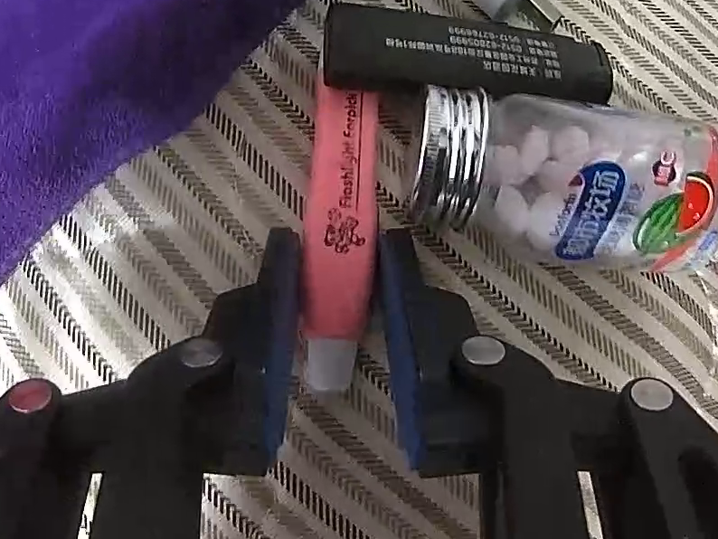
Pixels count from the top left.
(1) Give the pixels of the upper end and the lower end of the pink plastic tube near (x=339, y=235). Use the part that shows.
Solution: (x=349, y=71) and (x=329, y=398)
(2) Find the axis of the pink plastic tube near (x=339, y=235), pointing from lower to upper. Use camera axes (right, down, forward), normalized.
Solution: [0.05, -1.00, 0.07]
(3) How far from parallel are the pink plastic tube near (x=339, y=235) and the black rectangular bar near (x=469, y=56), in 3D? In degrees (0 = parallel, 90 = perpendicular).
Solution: 87°.
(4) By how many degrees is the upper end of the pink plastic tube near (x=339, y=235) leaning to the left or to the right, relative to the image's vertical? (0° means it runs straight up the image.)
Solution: 3° to the right.
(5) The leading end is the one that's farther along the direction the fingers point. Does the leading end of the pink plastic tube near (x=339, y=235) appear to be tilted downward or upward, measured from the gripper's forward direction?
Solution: Upward.
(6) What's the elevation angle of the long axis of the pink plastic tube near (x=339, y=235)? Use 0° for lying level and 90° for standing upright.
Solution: 5°.
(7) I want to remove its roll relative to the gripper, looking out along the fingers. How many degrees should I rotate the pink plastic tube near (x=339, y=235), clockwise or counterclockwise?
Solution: Turn it 4° counterclockwise.
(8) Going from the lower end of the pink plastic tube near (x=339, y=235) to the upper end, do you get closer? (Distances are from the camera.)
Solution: Nope.
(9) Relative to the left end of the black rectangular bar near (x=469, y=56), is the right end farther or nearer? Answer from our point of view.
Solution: Farther.
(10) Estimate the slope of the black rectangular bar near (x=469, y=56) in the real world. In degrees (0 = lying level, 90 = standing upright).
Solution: 8°.
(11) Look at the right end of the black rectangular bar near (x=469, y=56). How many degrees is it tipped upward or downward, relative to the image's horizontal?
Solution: 6° downward.
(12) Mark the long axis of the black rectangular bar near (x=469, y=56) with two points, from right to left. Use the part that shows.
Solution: (x=615, y=73) and (x=322, y=43)
